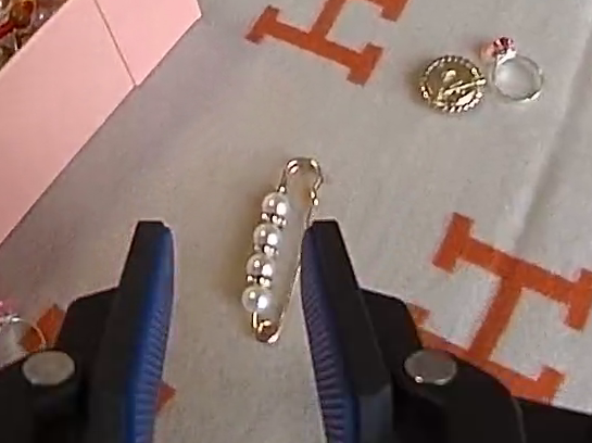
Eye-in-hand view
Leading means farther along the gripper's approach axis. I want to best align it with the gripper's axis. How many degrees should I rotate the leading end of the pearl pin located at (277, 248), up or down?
turn it 40 deg down
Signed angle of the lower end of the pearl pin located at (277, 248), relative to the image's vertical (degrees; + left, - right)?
14
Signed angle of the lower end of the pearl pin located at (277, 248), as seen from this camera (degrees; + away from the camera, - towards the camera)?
-20
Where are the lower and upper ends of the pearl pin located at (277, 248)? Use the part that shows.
(253, 340) and (300, 155)
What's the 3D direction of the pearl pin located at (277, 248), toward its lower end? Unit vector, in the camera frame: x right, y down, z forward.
[-0.21, 0.90, -0.38]
